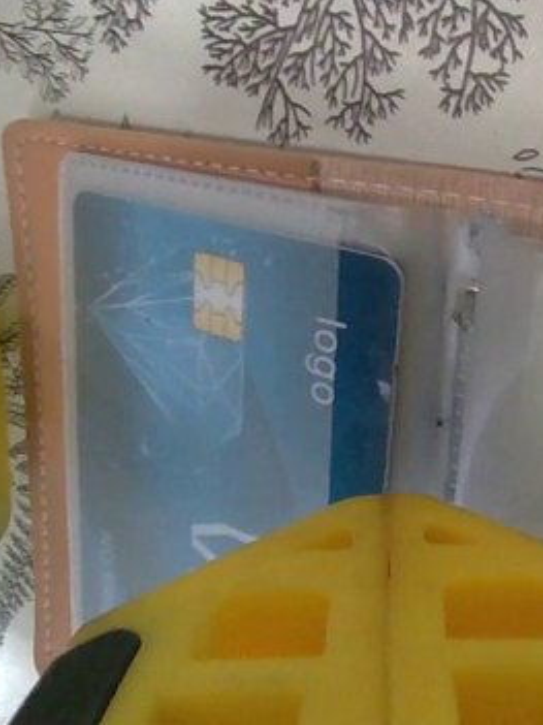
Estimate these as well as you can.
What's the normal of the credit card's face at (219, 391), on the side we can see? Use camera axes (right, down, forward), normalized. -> (-0.60, 0.32, -0.73)
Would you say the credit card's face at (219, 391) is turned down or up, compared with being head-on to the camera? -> down
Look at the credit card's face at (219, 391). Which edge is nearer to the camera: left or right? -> right
